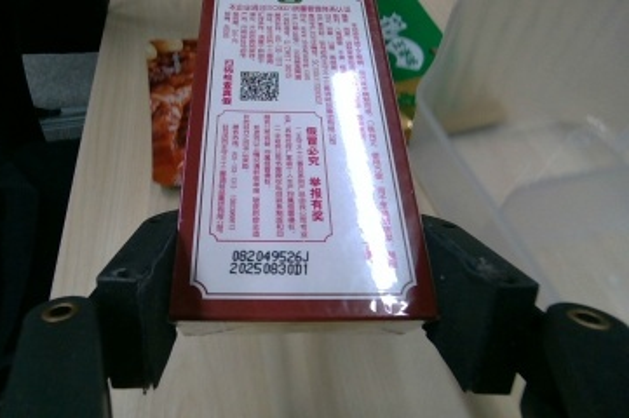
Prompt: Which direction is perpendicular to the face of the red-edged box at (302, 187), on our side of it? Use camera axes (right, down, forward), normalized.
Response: (0.12, -0.42, -0.90)

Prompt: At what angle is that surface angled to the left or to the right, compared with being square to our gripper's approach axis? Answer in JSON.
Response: {"direction": "left", "degrees": 1}

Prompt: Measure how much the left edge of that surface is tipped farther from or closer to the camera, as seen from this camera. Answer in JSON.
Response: {"direction": "closer", "degrees": 6}

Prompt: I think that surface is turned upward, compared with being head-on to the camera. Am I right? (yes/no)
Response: yes

